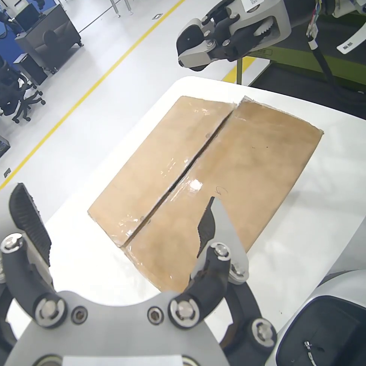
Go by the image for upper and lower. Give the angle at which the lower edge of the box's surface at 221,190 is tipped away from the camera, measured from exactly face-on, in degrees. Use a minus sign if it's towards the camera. -22
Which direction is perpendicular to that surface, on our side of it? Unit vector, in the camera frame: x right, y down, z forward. [-0.11, -0.41, -0.91]
